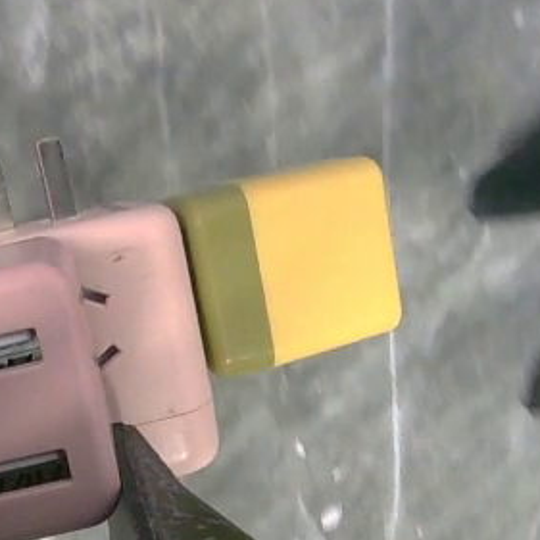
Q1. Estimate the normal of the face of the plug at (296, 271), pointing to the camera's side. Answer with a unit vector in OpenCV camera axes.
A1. [0.37, 0.12, -0.92]

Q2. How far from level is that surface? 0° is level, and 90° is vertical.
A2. 8 degrees

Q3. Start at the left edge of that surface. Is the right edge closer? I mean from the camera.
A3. No

